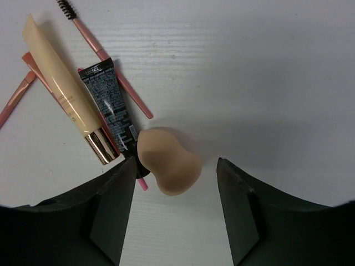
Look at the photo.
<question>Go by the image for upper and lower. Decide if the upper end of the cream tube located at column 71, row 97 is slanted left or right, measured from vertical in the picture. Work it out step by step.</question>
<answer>Ends: upper column 21, row 17; lower column 111, row 160
Result: Left</answer>
